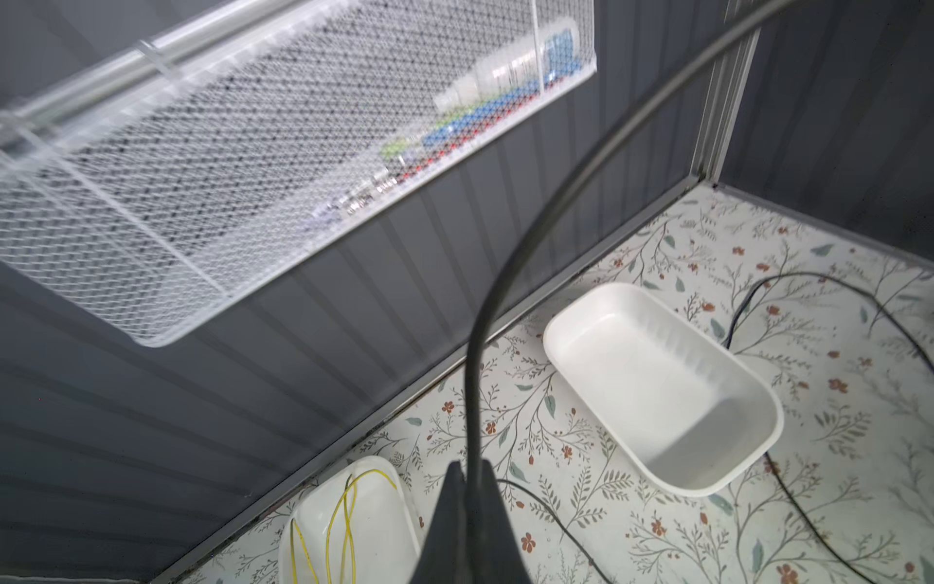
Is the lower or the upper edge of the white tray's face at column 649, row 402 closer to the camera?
lower
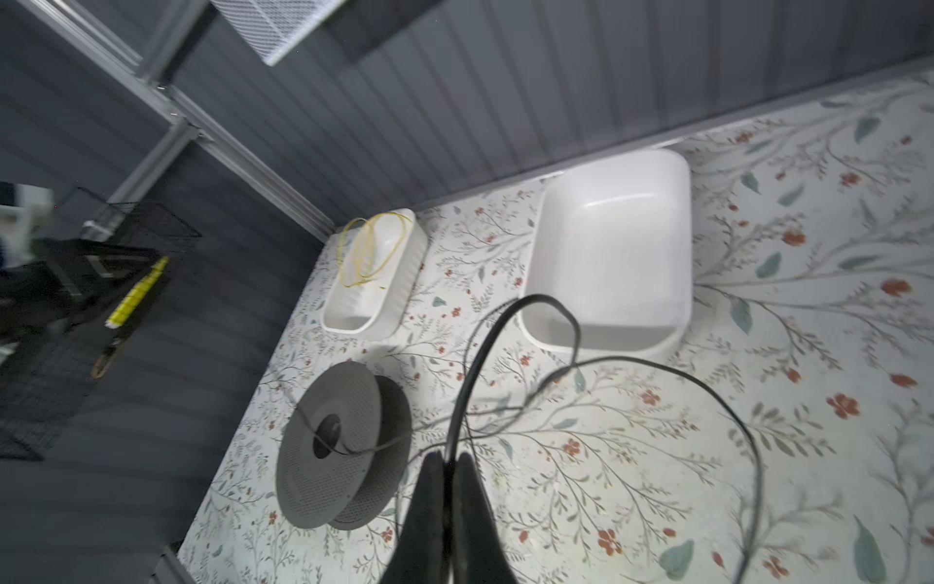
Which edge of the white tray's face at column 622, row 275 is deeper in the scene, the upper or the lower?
upper
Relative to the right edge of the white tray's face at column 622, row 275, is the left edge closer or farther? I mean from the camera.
farther
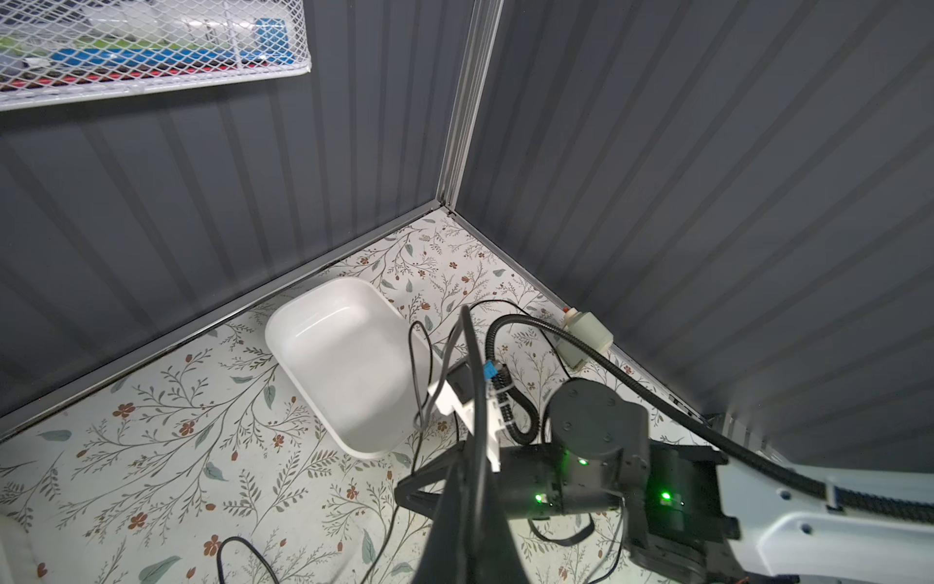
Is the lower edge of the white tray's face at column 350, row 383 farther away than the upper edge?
no
